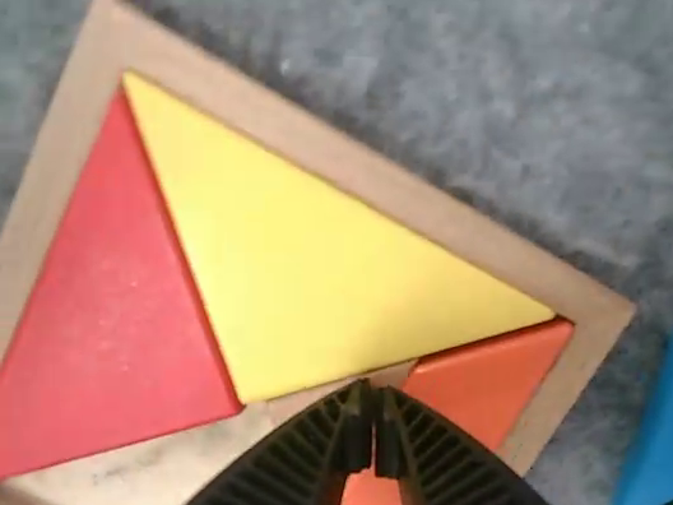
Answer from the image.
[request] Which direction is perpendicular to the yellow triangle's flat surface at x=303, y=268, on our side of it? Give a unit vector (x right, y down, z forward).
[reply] (-0.12, 0.18, -0.98)
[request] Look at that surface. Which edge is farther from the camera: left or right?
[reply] left
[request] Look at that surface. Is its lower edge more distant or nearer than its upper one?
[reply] more distant
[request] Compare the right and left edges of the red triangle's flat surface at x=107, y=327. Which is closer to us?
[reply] right
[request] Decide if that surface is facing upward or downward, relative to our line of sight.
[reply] down
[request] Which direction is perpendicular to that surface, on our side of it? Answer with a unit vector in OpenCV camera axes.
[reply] (-0.13, 0.17, -0.98)
